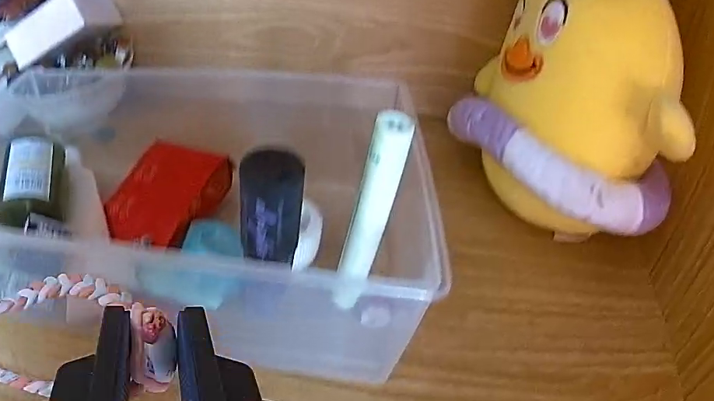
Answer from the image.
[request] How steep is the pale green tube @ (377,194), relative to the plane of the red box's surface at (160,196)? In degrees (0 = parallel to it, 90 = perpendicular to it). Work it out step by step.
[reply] Ends: lower (351,277); upper (398,111)
Axis, upper to lower (right, down, forward): x=-0.20, y=0.74, z=0.64
Other normal: x=0.03, y=-0.59, z=-0.81
Result: 74 deg
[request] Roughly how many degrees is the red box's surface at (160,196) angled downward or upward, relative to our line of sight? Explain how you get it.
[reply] Normal (right, down, forward): x=0.03, y=-0.59, z=-0.81
Result: upward by 39 deg
